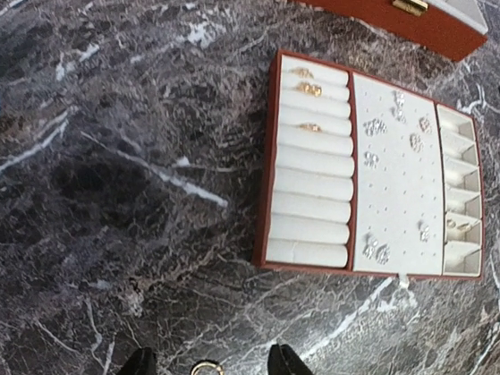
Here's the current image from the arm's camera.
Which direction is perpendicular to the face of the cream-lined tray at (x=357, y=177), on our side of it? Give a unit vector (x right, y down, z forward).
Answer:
x=0.18, y=-0.20, z=-0.96
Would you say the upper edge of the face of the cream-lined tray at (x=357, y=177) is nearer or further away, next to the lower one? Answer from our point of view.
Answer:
Further away.
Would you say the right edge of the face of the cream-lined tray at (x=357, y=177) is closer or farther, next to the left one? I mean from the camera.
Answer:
Farther.
